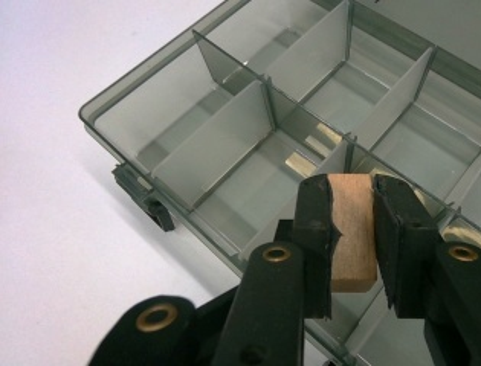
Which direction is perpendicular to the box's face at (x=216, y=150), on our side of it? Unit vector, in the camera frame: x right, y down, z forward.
(0.68, 0.60, -0.42)
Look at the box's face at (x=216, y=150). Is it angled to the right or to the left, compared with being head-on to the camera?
Right.
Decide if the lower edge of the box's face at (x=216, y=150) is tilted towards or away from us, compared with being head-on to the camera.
Away.
